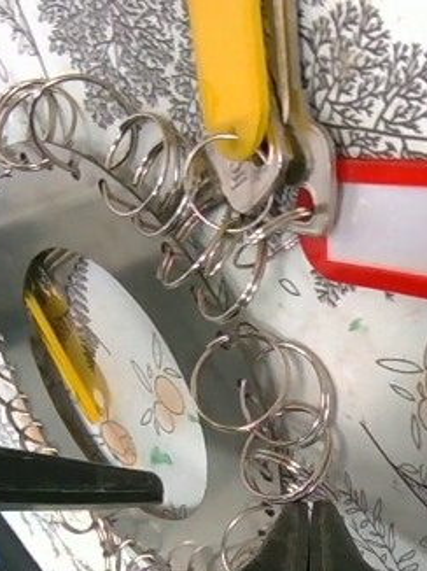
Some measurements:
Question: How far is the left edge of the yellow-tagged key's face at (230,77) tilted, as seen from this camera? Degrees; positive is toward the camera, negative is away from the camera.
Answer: -51

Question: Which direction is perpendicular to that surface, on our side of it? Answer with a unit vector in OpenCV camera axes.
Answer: x=-0.79, y=0.22, z=-0.57

